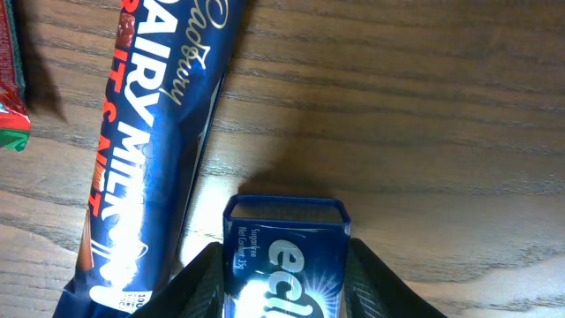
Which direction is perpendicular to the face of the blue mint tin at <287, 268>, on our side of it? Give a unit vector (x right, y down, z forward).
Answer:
x=0.00, y=0.22, z=-0.98
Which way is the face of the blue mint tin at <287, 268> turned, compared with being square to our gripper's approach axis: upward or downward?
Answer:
Up
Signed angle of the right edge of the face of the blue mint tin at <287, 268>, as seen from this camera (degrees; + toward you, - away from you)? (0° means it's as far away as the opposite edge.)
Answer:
-1
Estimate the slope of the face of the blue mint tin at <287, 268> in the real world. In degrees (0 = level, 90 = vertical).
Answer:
4°
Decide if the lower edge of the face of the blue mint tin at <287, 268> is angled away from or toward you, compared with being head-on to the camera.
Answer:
Away
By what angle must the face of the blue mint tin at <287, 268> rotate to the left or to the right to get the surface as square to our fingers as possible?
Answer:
0°
